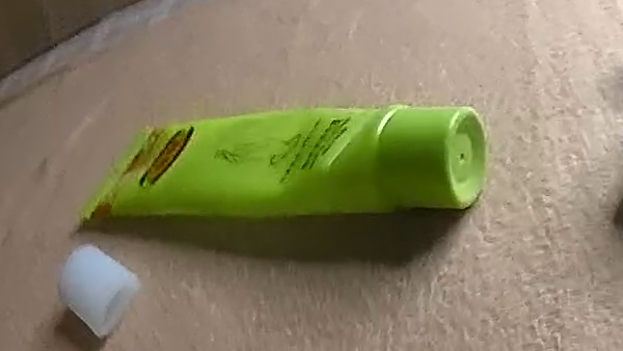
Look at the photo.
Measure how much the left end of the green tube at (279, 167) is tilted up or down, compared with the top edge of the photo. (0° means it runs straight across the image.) Down by 3°
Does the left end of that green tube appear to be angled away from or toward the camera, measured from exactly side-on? Away
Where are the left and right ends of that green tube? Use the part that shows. (76, 186) and (486, 164)
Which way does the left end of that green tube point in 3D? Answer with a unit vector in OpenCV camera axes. [-0.78, 0.00, 0.63]
